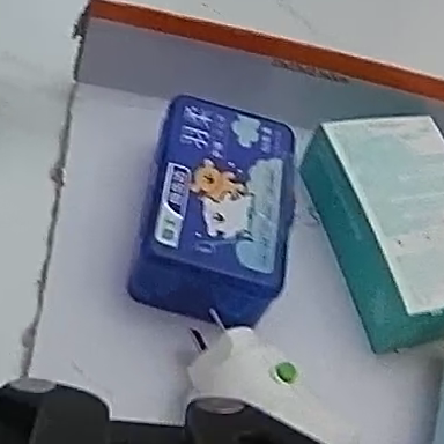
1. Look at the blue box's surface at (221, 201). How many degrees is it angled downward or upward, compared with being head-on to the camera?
39° upward
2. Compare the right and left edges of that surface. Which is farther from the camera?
the right edge
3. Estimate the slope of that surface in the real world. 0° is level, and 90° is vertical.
2°
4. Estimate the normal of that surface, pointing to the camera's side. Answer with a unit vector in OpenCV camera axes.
(0.29, -0.58, -0.76)
